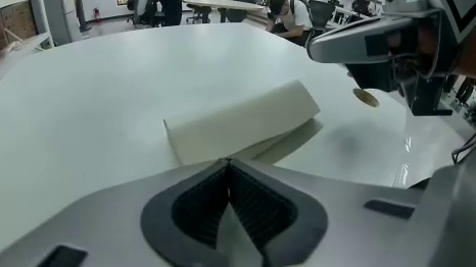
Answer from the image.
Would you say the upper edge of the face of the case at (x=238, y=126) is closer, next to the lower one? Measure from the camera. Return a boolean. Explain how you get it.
Normal (right, down, forward): (0.23, -0.23, -0.95)
Result: false
